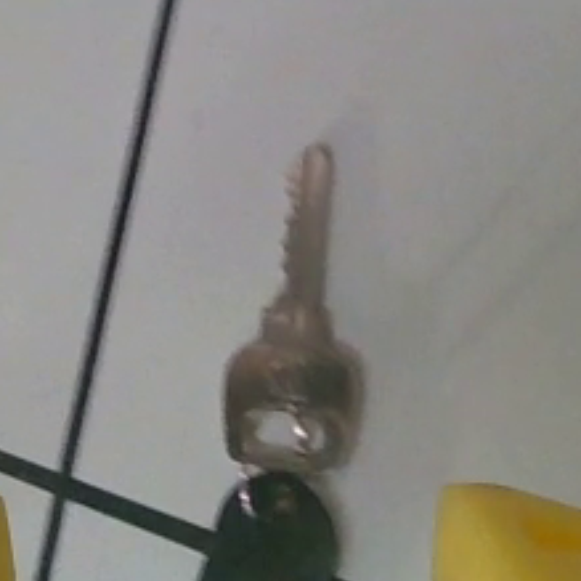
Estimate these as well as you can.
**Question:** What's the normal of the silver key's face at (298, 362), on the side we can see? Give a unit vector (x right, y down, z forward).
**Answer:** [-0.54, -0.17, -0.82]

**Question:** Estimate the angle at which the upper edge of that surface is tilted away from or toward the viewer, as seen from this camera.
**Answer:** 8 degrees away from the viewer

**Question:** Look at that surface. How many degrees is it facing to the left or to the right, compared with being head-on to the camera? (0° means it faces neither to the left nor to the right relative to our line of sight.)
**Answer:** 33 degrees to the left

